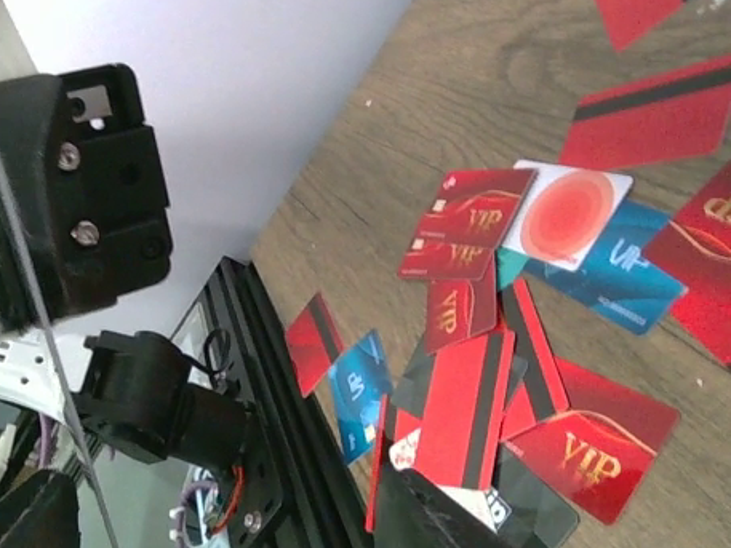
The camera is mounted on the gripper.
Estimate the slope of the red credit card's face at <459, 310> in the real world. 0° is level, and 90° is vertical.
2 degrees

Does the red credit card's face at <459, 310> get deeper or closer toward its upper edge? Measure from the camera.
deeper

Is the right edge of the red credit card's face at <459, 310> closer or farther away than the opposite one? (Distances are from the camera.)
closer

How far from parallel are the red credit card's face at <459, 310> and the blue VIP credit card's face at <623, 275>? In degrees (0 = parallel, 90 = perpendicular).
2 degrees

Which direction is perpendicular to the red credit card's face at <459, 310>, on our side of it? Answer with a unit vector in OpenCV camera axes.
[-0.76, -0.43, -0.49]

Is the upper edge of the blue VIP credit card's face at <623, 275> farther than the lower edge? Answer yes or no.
yes

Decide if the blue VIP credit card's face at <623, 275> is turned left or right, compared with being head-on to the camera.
left

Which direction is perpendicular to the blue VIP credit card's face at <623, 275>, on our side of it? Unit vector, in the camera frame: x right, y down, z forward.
[-0.75, -0.41, -0.51]

